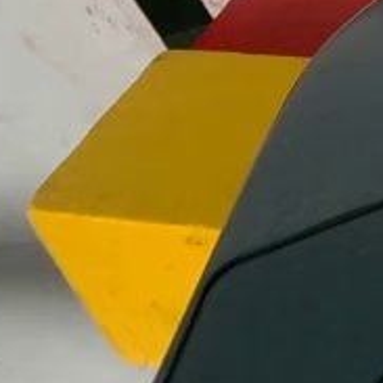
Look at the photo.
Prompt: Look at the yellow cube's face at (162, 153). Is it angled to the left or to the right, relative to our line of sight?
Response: To the left.

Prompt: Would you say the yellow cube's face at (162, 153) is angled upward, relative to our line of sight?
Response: Yes.

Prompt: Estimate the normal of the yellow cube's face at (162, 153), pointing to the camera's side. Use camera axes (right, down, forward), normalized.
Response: [-0.35, -0.66, -0.66]

